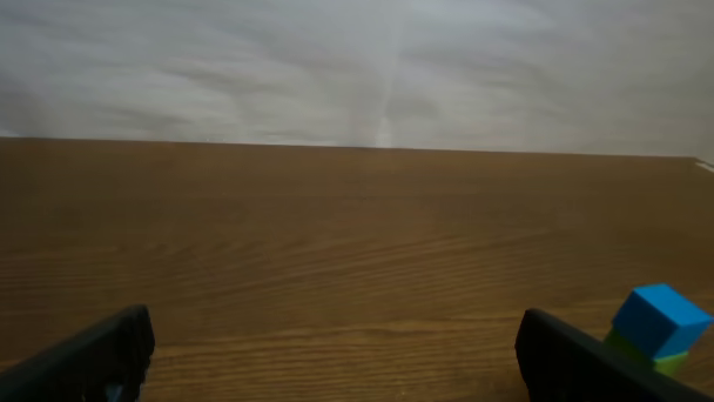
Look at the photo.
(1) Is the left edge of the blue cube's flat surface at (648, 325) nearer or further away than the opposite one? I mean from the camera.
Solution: Further away.
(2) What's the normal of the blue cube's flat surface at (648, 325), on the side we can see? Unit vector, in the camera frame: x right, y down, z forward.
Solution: x=-0.97, y=0.04, z=-0.25
